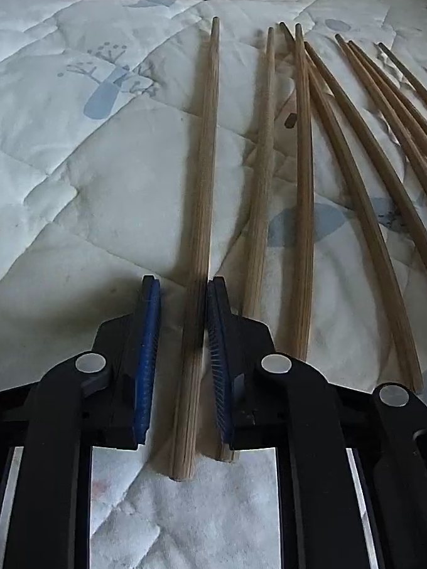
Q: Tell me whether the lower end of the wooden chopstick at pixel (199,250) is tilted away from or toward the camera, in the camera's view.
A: Toward
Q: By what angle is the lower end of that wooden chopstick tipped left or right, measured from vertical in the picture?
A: 4° left
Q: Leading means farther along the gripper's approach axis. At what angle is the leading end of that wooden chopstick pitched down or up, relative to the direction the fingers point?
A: 38° up
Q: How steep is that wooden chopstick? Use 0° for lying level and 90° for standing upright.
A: 0°
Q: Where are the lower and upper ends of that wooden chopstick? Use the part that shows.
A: (180,480) and (214,17)
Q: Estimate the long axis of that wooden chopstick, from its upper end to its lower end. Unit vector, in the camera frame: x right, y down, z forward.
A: x=-0.05, y=0.92, z=-0.39
